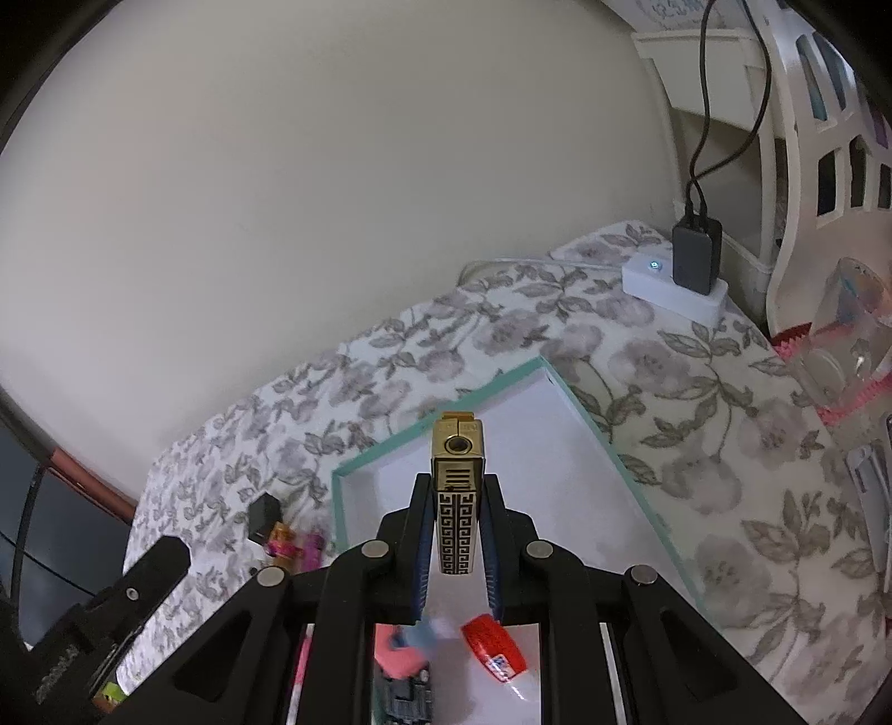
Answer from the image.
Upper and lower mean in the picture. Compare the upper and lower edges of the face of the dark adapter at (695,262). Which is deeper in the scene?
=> Lower
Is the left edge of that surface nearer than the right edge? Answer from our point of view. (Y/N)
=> N
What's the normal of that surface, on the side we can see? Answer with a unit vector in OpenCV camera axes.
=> (-0.65, 0.70, -0.29)
